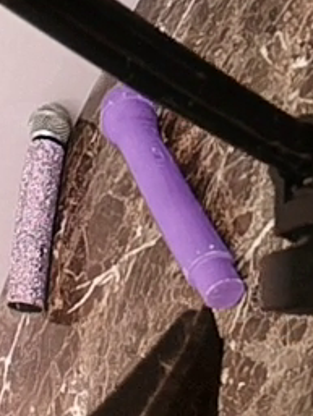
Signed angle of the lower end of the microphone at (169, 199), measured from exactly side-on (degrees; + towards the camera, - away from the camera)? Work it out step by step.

Ends: lower (231, 306); upper (114, 88)
Axis, upper to lower (right, down, forward): [0.30, 0.62, -0.72]
Result: 49

